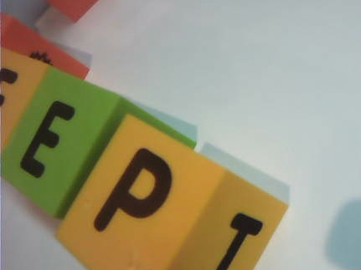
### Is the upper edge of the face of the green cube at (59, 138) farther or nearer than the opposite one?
farther

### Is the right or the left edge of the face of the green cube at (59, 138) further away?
left

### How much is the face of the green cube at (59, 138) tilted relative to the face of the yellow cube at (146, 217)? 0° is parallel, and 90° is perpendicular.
0°

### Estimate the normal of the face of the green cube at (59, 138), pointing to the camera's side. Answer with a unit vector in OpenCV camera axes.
[-0.59, -0.36, -0.72]

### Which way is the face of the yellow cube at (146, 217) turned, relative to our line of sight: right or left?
left

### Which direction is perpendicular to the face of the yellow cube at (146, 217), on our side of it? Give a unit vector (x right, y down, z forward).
[-0.59, -0.36, -0.72]

